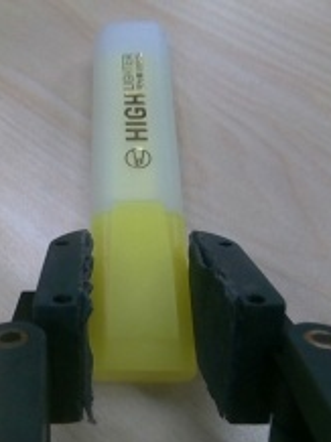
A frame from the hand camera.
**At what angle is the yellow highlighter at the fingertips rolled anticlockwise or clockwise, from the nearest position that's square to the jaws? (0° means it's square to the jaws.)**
1 degree anticlockwise

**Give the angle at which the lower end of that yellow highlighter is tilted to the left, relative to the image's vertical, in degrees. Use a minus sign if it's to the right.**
-3

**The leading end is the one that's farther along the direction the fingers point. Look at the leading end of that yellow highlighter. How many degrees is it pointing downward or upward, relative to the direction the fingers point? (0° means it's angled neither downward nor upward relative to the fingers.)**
46 degrees upward

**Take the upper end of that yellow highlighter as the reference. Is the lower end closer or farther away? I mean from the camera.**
Closer

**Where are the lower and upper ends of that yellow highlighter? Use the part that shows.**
column 146, row 380 and column 127, row 22

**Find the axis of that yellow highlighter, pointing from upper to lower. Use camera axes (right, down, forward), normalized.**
(0.08, 0.88, -0.47)

